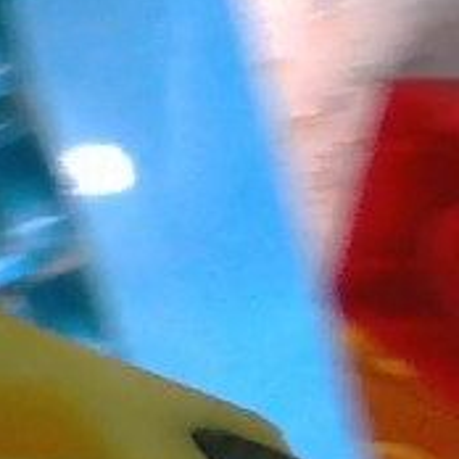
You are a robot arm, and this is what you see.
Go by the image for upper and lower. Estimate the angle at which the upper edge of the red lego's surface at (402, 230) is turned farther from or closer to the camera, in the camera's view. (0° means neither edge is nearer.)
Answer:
closer to the camera by 6°
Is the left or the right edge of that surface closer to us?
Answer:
the right edge
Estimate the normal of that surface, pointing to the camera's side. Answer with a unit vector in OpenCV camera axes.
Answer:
[-0.74, 0.07, -0.67]
